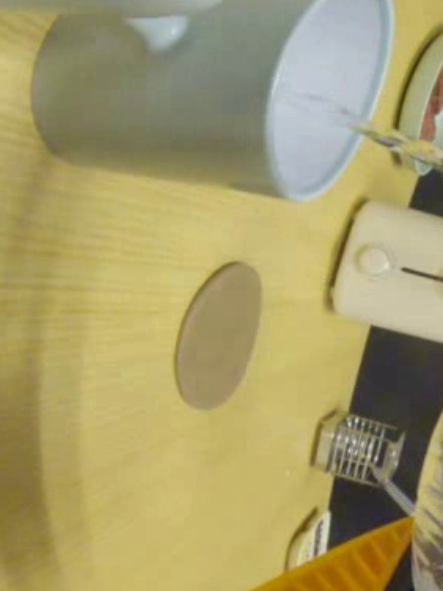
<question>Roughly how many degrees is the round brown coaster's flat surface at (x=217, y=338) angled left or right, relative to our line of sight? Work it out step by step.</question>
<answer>Normal (right, down, forward): [0.85, 0.22, -0.49]
Result: 61 deg right</answer>
